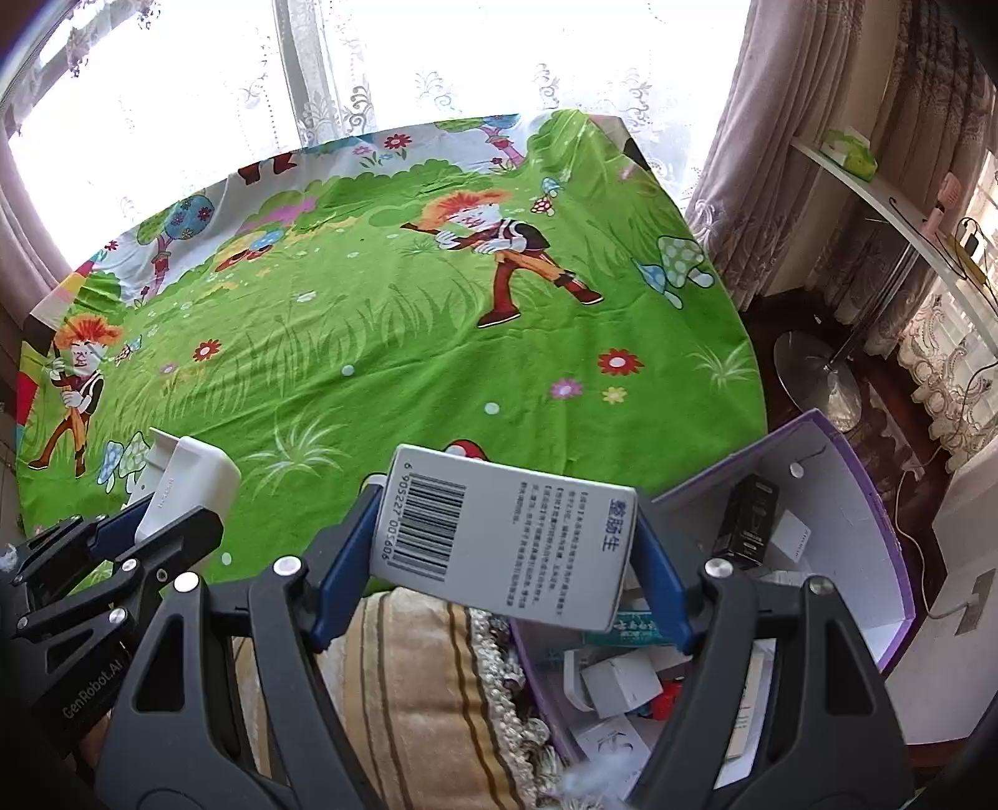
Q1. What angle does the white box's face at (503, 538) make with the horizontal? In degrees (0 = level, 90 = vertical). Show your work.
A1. Normal (right, down, forward): x=-0.12, y=-0.31, z=-0.94
Up: x=-0.03, y=-0.53, z=-0.85
Result: 15 deg

